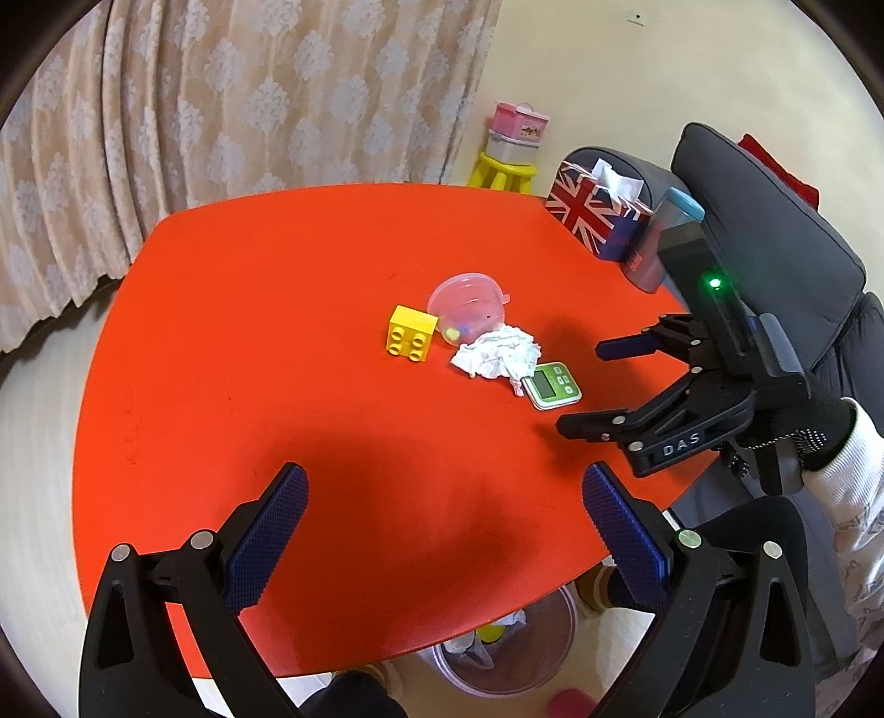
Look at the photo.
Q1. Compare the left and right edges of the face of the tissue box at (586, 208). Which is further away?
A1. left

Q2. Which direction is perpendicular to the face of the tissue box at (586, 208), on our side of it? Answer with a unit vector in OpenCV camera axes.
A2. x=-0.93, y=0.13, z=-0.35

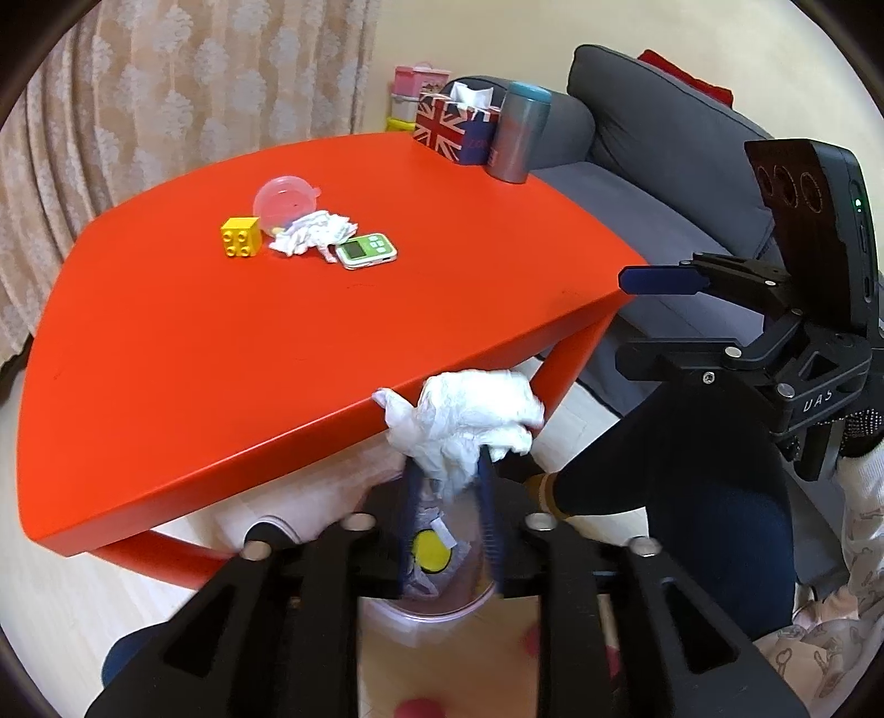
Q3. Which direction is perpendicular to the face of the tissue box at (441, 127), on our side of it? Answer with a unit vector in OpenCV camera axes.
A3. x=-0.85, y=0.32, z=-0.42

